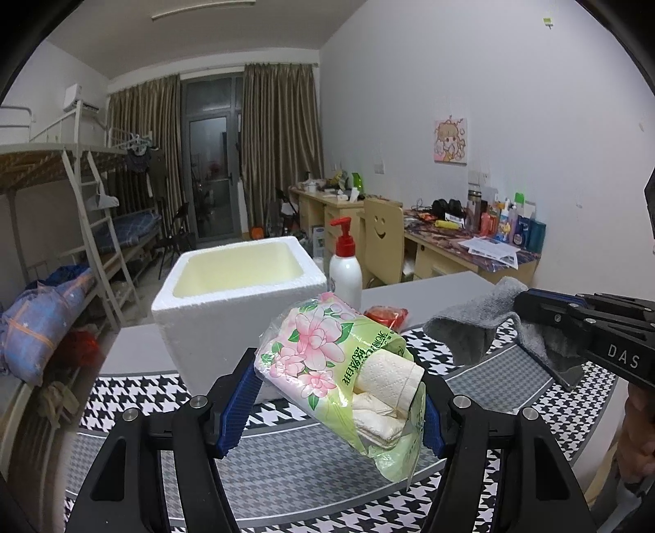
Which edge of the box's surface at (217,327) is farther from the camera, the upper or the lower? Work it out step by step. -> Normal (right, down, forward): [0.32, 0.37, -0.87]
Result: Lower
